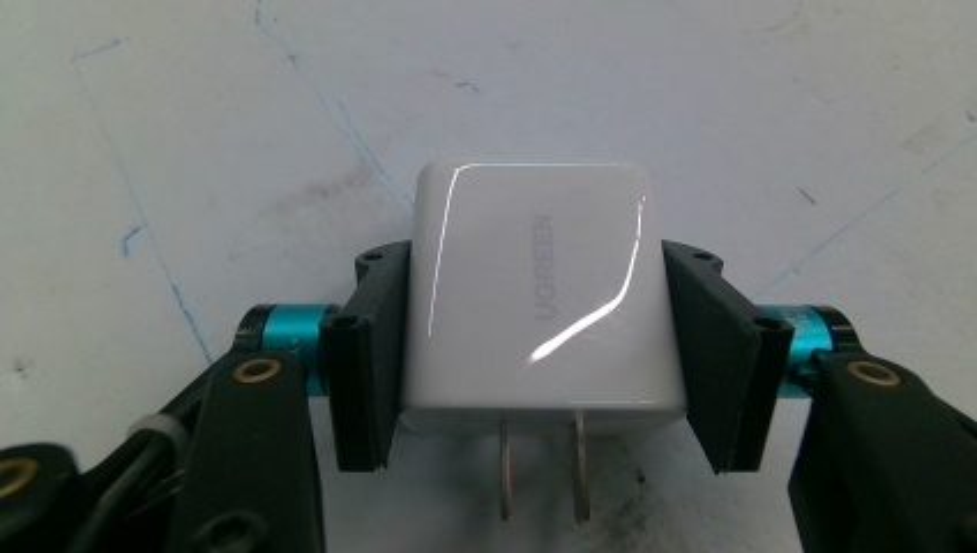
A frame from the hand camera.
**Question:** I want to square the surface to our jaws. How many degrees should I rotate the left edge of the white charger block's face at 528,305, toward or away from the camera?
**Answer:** turn it 1 degree away from the camera

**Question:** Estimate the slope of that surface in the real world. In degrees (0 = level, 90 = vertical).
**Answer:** 3 degrees

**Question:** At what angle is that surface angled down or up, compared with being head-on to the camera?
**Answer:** 21 degrees up

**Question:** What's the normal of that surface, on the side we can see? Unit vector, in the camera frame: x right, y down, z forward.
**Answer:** [0.03, -0.41, -0.91]

